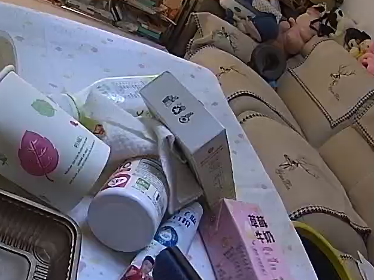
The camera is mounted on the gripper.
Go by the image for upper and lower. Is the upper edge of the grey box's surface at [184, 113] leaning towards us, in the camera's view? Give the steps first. Normal (right, down, forward): x=-0.14, y=-0.53, z=-0.84
Result: Nope
